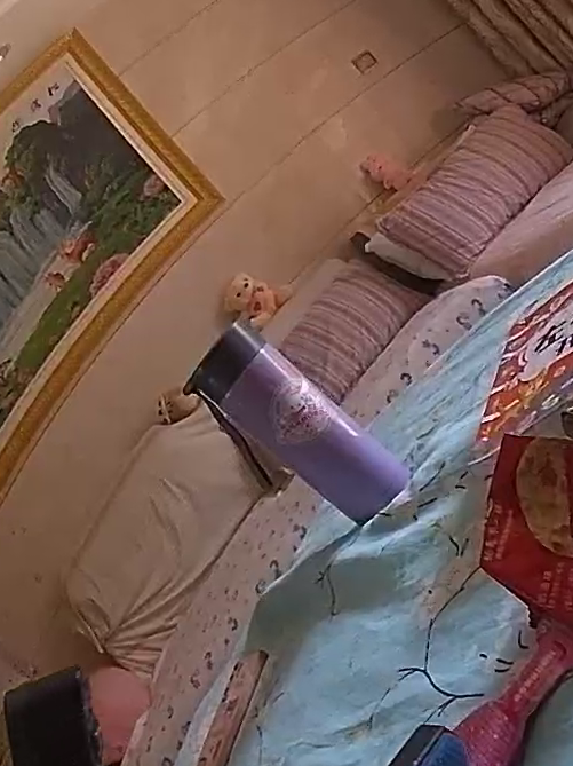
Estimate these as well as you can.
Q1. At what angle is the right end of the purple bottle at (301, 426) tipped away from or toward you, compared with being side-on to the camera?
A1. 3 degrees away

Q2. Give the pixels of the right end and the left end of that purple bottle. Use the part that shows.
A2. (393, 504) and (212, 346)

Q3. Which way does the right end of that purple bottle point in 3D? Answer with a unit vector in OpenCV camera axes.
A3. [0.77, 0.64, 0.00]

